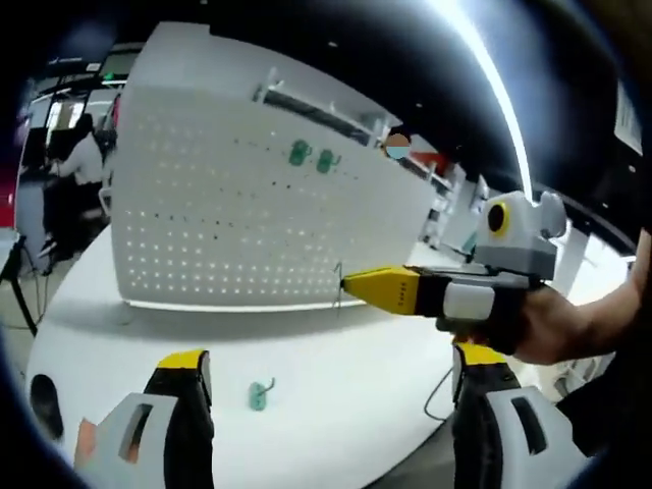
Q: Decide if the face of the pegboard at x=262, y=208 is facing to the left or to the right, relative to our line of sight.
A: right
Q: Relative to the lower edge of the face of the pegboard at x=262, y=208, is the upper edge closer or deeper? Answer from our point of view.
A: closer
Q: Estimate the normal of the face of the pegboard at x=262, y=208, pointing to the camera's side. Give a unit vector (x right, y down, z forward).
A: x=0.48, y=0.42, z=-0.77
